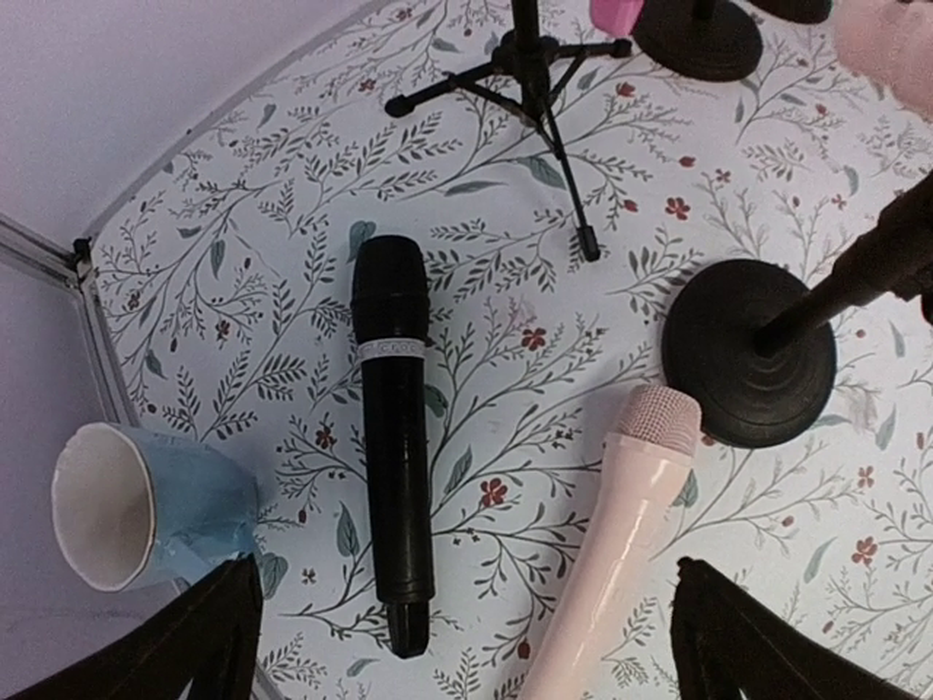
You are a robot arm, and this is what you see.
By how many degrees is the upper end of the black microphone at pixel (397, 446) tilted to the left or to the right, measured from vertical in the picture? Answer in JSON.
{"direction": "left", "degrees": 3}
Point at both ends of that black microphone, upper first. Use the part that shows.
(388, 235) and (414, 656)
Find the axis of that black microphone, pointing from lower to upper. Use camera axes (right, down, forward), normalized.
(-0.07, -0.99, 0.16)
